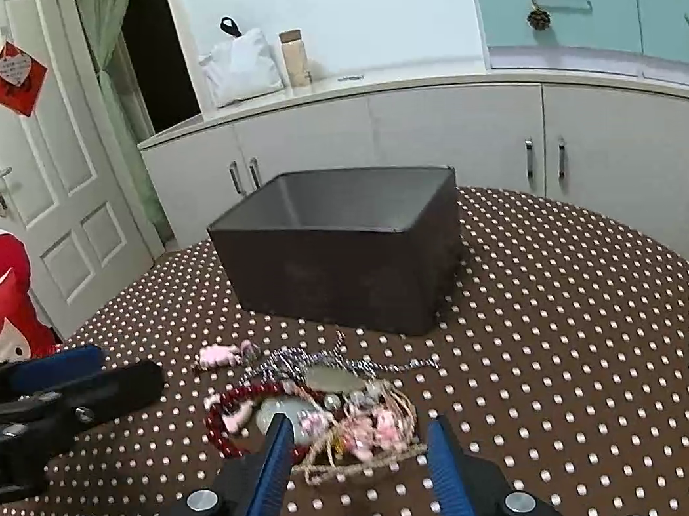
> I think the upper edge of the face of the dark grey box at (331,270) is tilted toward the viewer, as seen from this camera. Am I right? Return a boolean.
True
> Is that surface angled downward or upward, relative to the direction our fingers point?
Downward.
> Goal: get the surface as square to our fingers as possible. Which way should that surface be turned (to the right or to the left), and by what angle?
Turn it to the right by 28 degrees.
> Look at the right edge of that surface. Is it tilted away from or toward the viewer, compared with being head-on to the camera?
Toward the viewer.
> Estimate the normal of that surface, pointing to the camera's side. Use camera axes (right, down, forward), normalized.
(-0.43, 0.54, -0.72)
